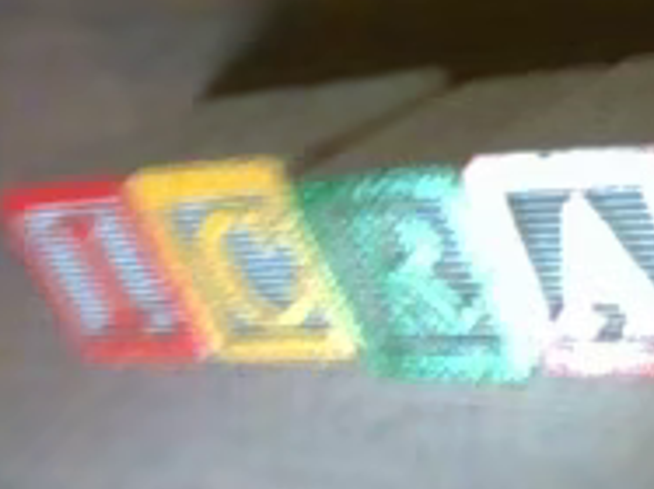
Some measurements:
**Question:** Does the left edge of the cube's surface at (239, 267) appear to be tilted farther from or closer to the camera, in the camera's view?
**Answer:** farther

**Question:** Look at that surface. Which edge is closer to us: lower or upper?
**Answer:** upper

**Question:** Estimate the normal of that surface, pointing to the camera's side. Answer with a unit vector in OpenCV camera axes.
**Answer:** [-0.71, 0.47, -0.52]

